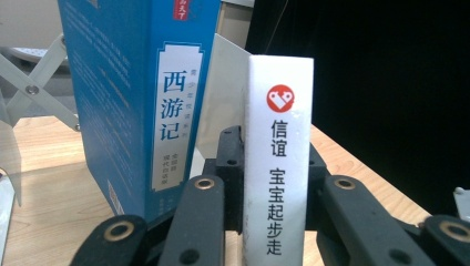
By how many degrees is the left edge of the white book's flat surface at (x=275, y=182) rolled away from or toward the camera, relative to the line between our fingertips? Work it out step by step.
Normal (right, down, forward): (-0.03, 0.20, -0.98)
Line between the fingertips: (1.00, 0.00, 0.00)
Result: 2 deg away from the camera.
